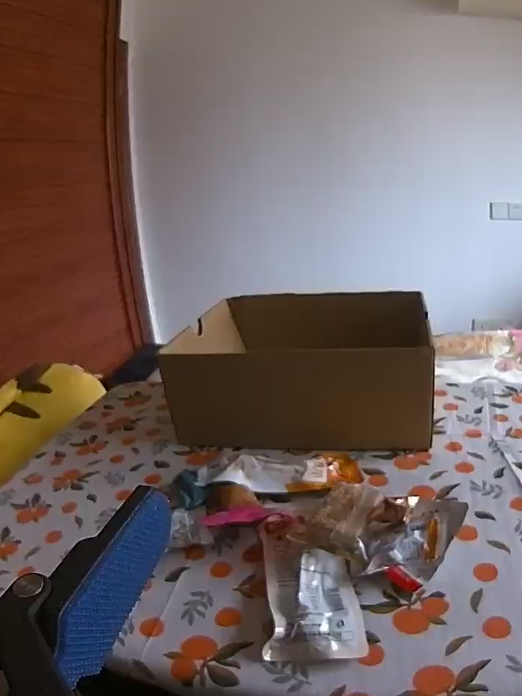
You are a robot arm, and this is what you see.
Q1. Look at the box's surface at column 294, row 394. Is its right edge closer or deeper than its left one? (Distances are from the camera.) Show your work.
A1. Normal (right, down, forward): [-0.26, 0.40, -0.88]
Result: closer

